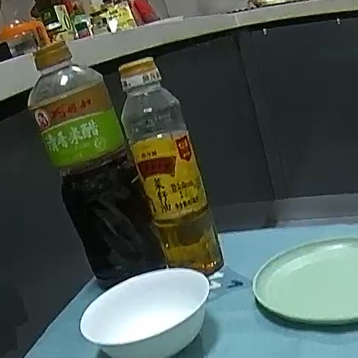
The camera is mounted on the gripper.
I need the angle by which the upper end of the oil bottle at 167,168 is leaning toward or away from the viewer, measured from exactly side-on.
11 deg toward
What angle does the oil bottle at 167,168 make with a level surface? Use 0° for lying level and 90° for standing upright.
87 deg
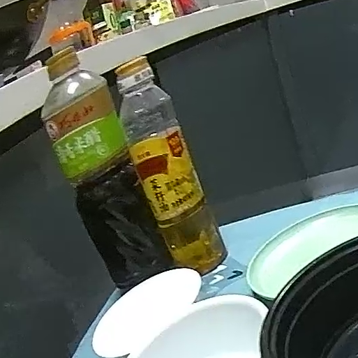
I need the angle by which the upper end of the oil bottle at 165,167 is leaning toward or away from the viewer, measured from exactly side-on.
9 deg toward
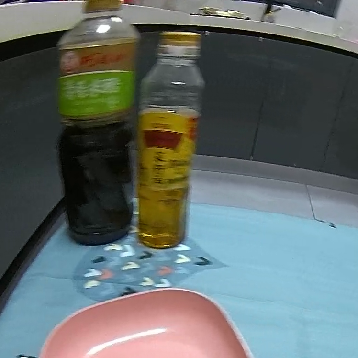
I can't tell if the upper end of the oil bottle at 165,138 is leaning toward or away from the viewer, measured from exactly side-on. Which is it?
Toward
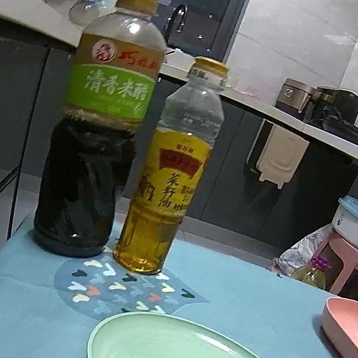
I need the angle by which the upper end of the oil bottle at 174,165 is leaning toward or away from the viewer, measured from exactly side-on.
10 deg toward
